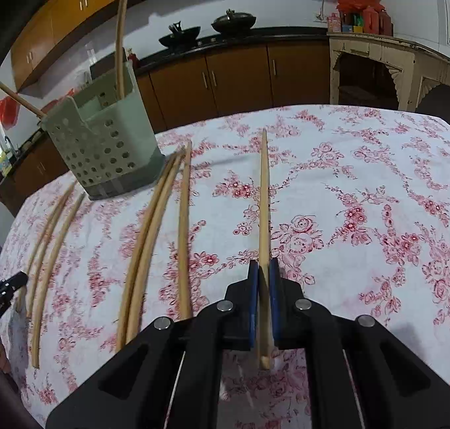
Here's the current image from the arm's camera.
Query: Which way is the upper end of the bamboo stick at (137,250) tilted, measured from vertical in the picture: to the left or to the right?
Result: right
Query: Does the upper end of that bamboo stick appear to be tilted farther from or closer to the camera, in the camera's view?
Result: farther
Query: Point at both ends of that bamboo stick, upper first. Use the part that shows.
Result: (175,152) and (120,353)
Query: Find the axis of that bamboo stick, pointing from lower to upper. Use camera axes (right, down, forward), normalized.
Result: [0.05, -0.76, 0.65]
